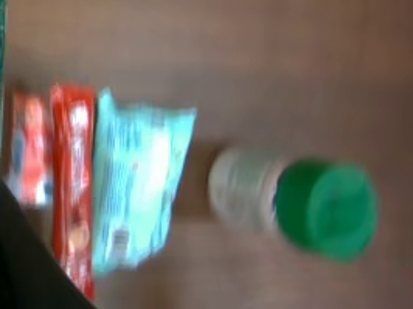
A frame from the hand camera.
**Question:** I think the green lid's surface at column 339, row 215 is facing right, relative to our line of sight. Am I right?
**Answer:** Yep.

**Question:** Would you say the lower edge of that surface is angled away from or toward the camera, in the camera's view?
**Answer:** Away.

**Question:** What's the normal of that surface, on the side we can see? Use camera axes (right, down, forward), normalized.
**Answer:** [0.69, 0.17, -0.71]

